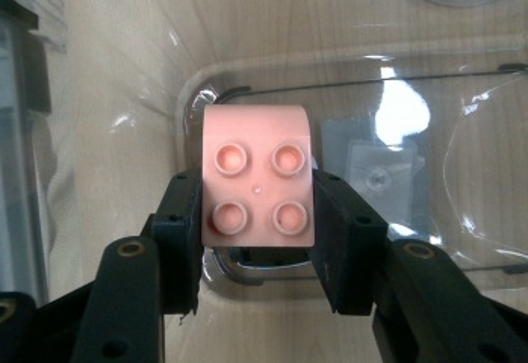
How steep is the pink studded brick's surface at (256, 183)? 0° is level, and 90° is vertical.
14°.
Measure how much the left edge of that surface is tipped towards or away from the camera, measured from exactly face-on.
5° towards the camera.
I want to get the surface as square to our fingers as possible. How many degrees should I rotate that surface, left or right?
Turn it 2° right.
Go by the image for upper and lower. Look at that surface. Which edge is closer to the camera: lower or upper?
The lower edge.
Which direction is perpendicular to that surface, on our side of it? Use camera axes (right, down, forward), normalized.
[0.11, -0.17, -0.98]
